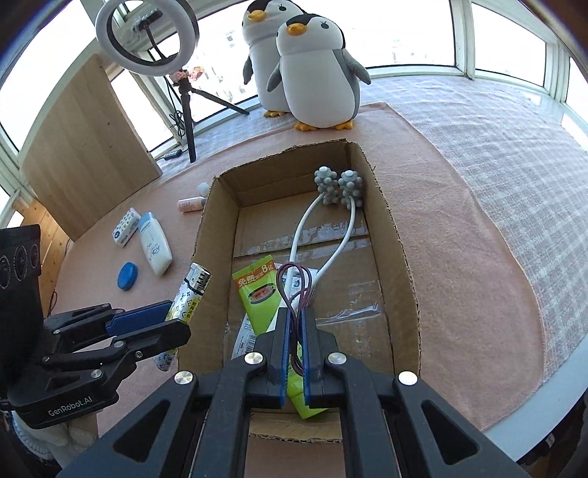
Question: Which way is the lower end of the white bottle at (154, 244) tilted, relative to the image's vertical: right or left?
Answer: right

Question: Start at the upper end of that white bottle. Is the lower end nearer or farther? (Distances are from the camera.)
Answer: nearer

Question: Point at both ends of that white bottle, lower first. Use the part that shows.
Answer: (166, 273) and (144, 213)

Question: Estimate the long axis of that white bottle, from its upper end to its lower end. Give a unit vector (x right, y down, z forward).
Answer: [0.62, 0.60, -0.50]

